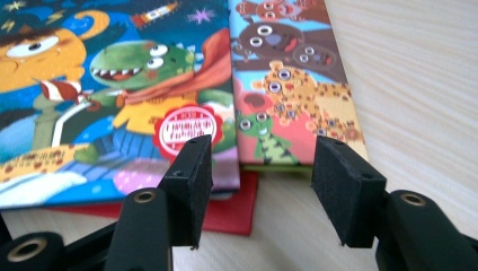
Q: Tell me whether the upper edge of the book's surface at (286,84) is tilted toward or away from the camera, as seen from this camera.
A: away
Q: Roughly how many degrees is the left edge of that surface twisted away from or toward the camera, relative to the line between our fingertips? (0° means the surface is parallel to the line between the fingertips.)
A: 3 degrees away
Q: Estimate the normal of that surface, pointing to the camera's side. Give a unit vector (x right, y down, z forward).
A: x=-0.05, y=-0.57, z=-0.82
